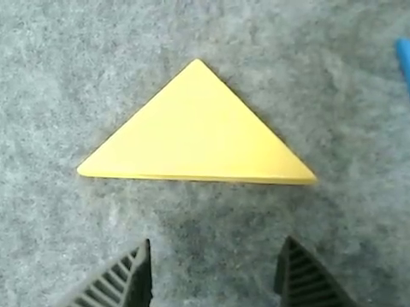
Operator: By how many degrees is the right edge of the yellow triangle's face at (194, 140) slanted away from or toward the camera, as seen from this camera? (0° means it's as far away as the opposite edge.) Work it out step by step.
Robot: Normal (right, down, forward): [-0.20, -0.30, -0.93]
Result: toward by 14°
